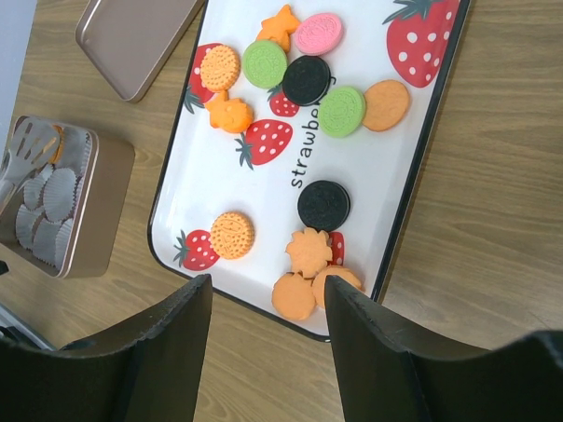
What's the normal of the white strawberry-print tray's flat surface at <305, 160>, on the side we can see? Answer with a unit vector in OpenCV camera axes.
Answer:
(-0.45, -0.09, -0.89)
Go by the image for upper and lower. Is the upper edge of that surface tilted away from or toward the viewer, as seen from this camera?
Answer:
Away from the viewer.
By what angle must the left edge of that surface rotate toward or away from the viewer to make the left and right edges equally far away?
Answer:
Turn it 24 degrees toward the viewer.
